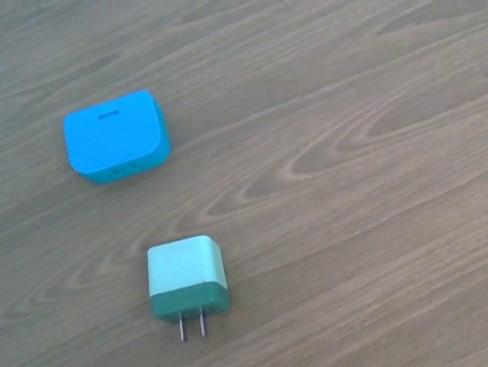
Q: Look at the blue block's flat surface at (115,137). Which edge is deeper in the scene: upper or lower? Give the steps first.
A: Normal (right, down, forward): x=-0.28, y=-0.43, z=-0.86
Result: the upper edge
